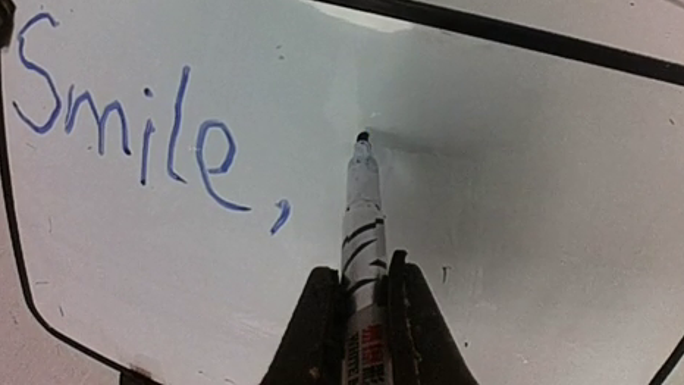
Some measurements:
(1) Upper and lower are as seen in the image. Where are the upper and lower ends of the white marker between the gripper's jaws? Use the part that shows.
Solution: (362, 132) and (366, 384)
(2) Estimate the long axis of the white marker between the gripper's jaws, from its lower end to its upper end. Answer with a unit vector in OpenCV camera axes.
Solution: (0.03, -0.48, 0.87)
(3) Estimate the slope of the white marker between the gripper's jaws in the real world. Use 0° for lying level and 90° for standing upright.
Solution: 36 degrees.
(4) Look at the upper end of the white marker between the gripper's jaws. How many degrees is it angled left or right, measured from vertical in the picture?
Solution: 1 degree left.
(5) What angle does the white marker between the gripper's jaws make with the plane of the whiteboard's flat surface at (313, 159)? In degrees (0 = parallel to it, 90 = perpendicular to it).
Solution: 80 degrees.
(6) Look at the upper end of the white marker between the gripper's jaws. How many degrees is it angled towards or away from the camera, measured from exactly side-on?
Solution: 58 degrees away.
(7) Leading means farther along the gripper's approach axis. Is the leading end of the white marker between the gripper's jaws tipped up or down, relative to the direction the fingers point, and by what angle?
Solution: 15 degrees down.
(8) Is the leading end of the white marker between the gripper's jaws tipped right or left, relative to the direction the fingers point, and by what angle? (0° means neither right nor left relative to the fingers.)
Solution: 0 degrees.
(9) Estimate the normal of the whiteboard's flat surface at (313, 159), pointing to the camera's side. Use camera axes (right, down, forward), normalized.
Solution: (-0.20, 0.47, -0.86)
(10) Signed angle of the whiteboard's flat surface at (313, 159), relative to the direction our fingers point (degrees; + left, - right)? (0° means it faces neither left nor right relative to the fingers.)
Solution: 10
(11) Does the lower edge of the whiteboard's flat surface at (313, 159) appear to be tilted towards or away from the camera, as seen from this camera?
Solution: Away.
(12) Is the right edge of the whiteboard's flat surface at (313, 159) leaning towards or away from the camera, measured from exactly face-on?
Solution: Towards.
